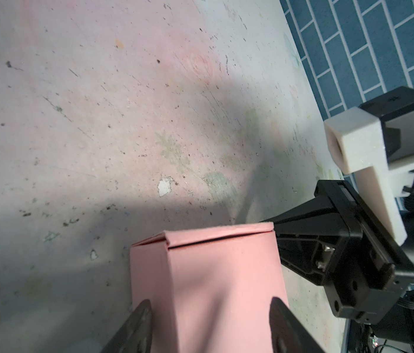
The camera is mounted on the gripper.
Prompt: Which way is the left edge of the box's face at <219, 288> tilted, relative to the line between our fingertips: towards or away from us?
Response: Towards.

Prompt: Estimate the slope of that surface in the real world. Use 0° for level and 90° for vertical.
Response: 2°.

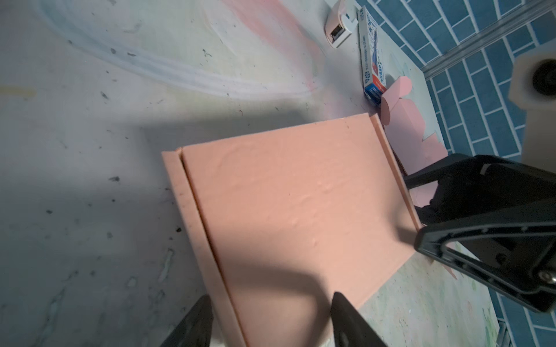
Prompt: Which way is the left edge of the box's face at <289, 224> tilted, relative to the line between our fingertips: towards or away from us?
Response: Towards.

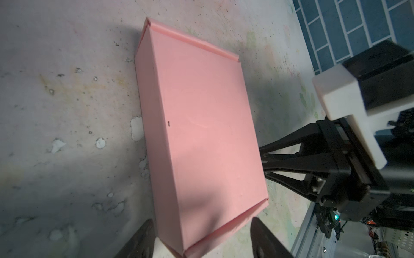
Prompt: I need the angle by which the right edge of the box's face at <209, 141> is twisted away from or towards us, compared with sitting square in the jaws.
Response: Away by 36°.

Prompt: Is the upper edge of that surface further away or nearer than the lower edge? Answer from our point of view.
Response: Further away.

